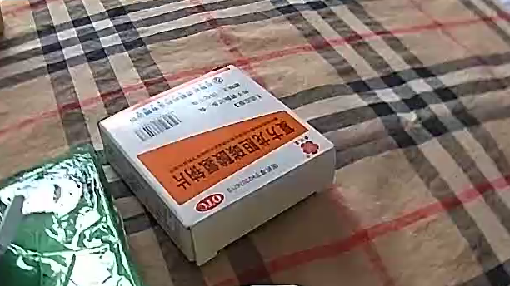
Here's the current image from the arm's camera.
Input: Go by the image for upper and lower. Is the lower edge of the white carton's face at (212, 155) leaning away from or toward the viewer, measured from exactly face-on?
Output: toward the viewer
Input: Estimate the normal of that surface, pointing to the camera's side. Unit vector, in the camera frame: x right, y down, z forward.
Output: [0.06, -0.72, -0.70]
